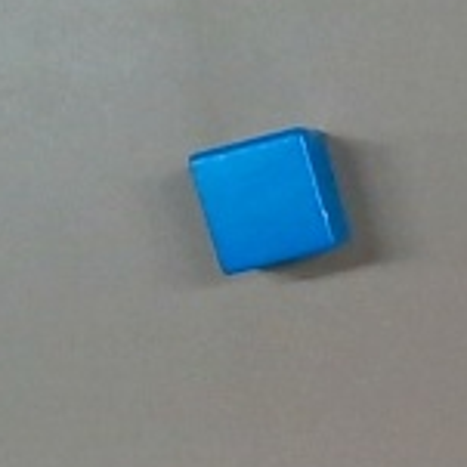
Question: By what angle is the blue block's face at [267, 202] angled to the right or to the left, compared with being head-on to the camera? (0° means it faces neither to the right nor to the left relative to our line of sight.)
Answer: 12° left

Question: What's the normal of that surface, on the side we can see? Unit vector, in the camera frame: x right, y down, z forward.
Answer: x=-0.24, y=0.08, z=-0.97

